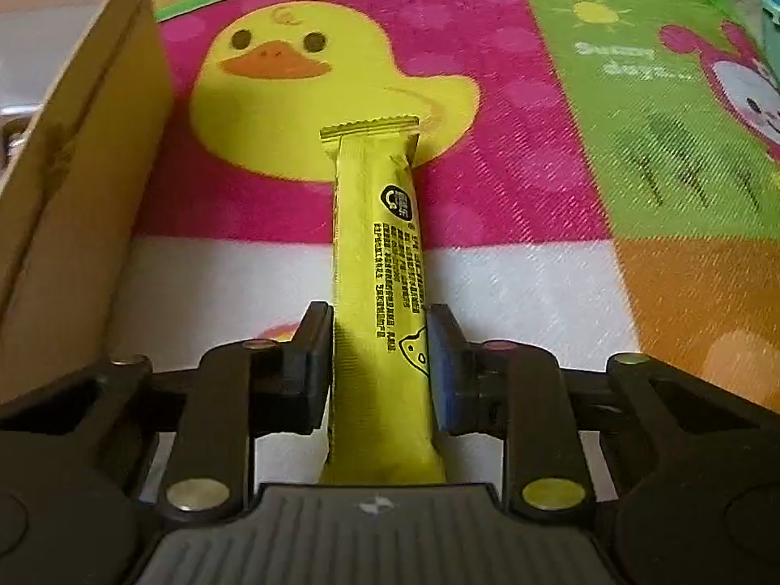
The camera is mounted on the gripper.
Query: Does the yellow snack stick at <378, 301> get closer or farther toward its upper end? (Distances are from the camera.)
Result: farther
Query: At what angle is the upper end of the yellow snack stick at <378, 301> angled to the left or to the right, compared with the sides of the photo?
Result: left by 2 degrees
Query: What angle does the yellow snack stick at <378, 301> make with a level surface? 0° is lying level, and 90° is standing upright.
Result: 2 degrees
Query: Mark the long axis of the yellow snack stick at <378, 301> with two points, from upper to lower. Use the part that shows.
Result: <372, 115> and <385, 486>
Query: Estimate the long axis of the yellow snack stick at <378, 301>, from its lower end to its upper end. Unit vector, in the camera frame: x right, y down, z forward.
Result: (-0.04, -0.85, 0.52)
